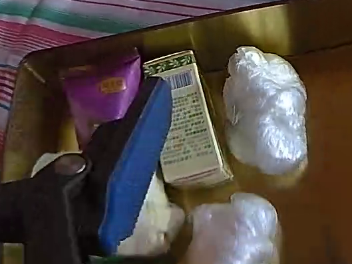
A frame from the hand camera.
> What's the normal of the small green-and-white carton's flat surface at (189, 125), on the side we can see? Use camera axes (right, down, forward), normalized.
[-0.28, -0.30, -0.91]
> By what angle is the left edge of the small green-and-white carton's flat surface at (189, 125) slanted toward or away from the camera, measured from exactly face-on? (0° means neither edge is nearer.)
away by 15°
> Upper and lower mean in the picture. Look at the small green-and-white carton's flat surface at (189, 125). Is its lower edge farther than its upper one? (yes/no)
no
